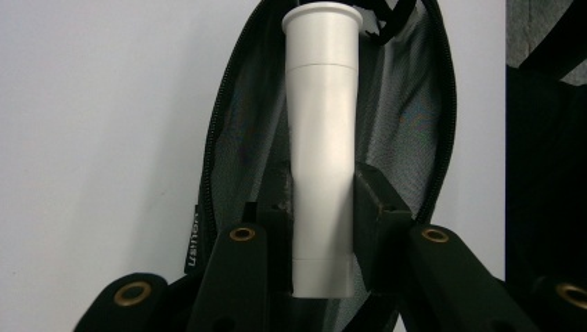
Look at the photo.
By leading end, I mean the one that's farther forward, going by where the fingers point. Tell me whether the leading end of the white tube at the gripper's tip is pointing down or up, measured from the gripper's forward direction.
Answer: Up
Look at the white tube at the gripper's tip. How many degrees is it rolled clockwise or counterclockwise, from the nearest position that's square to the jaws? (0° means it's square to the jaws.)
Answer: Clockwise by 1 degree
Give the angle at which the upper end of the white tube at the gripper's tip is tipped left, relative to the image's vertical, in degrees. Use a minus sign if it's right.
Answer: -1
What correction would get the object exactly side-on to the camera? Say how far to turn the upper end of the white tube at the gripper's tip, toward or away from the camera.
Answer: Turn it toward the camera by 5 degrees
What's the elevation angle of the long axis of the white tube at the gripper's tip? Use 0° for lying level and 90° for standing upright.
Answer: 10 degrees
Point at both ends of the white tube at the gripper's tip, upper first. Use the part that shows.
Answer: 325,1 and 321,299
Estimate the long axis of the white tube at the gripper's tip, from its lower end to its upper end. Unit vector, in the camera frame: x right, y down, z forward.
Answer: (0.02, -1.00, 0.03)
